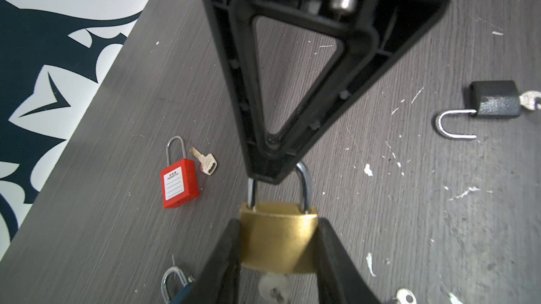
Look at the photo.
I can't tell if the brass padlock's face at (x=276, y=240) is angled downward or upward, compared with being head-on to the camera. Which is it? Down.
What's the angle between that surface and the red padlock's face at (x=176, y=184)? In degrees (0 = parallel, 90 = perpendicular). 29 deg.
